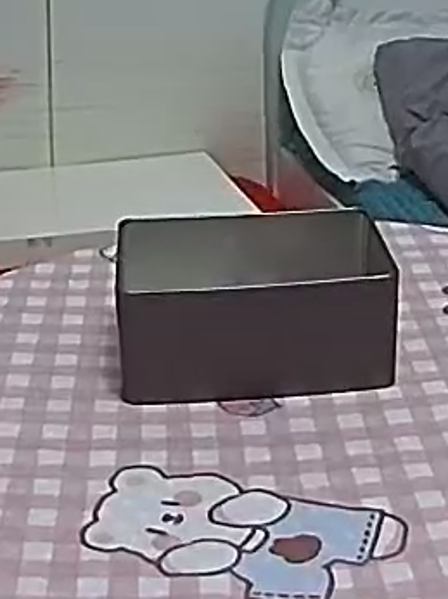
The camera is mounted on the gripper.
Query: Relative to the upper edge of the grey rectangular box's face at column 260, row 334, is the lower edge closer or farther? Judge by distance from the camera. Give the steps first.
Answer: Normal (right, down, forward): (0.08, 0.44, -0.90)
Result: Farther
